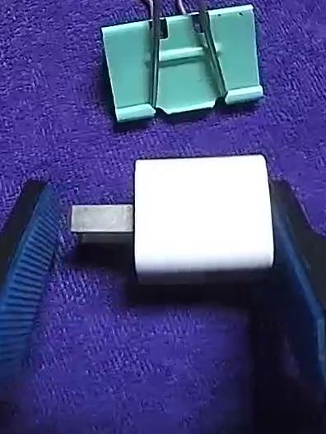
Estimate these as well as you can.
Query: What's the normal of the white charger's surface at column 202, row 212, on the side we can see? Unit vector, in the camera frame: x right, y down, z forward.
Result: (-0.07, -0.32, -0.94)
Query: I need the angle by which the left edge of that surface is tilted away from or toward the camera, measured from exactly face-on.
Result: 0°
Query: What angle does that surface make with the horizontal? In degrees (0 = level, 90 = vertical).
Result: 3°
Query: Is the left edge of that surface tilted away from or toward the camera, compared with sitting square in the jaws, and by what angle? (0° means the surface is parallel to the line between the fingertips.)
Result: Away from the camera by 5°
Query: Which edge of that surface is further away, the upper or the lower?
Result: The upper edge
